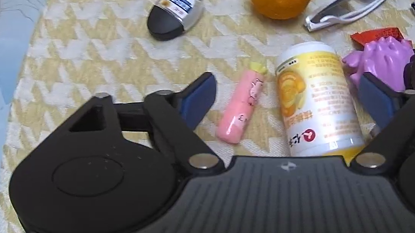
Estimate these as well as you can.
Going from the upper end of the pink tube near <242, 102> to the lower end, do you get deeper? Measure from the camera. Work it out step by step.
Ends: lower <225, 141>; upper <259, 63>
Axis, upper to lower (right, down, forward): x=-0.42, y=0.88, z=-0.23
Result: no

